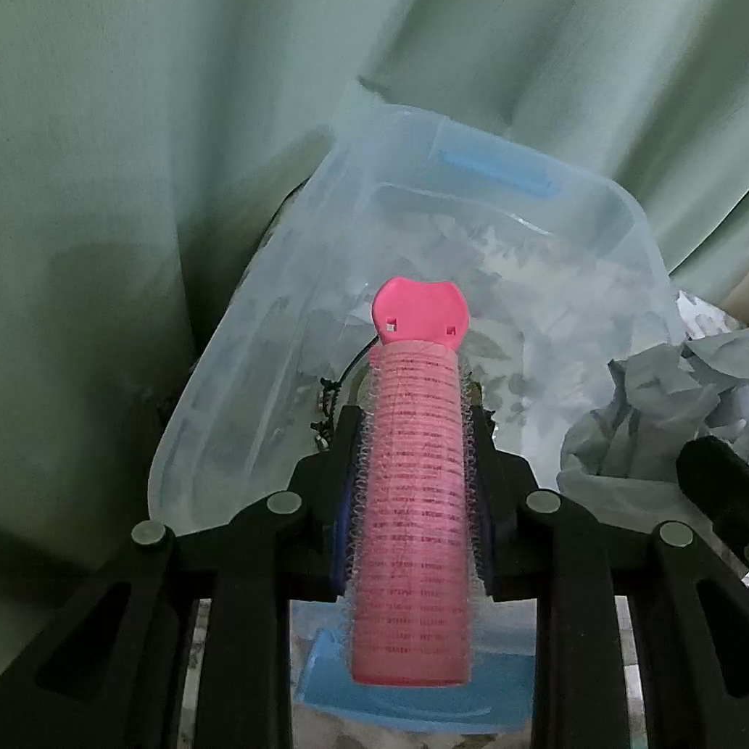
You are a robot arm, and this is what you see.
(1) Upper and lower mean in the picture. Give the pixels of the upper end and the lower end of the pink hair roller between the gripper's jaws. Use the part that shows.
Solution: (420, 277) and (408, 686)
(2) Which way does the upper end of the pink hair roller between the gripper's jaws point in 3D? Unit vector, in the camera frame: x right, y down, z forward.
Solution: (0.08, -0.78, 0.62)
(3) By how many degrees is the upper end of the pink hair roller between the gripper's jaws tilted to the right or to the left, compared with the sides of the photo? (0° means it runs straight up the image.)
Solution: right by 2 degrees
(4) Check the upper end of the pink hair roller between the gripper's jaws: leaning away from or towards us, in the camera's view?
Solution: away
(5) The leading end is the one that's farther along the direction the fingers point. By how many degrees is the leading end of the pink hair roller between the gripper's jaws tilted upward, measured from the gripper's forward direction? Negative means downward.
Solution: 27
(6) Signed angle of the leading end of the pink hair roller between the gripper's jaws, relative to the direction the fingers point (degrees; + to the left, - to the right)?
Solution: -3
